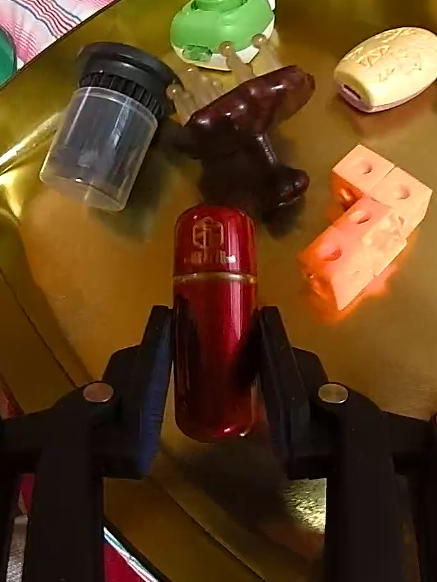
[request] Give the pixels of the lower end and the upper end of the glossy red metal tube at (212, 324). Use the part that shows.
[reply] (213, 441) and (212, 206)
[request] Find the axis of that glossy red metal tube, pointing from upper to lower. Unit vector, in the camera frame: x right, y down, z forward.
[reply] x=0.00, y=1.00, z=-0.09
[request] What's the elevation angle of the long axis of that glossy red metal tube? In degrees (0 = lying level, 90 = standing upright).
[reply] 12 deg
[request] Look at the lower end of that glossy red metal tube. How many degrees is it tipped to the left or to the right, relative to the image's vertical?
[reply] 0 deg
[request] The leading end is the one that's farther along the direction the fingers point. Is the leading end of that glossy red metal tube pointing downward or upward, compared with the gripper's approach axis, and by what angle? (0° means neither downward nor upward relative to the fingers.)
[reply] up by 59 deg
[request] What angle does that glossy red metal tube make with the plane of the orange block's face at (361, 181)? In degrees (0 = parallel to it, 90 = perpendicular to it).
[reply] 18 deg
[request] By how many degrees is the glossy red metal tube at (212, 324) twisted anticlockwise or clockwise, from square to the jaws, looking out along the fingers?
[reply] 0 deg
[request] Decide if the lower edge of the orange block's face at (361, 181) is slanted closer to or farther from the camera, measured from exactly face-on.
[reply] closer
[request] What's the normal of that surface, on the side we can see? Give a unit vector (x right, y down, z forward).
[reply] x=-0.26, y=-0.38, z=-0.89
